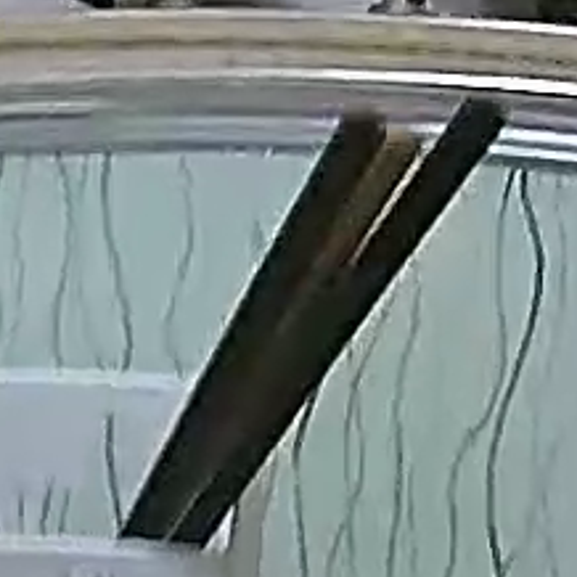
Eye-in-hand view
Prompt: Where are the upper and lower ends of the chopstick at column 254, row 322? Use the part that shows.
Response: column 374, row 113 and column 136, row 536

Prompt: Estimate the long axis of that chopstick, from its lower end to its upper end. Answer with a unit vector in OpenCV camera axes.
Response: [0.45, -0.82, -0.34]

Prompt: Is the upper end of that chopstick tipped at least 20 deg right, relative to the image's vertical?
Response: Yep.

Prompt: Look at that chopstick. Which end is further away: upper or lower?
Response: Lower.

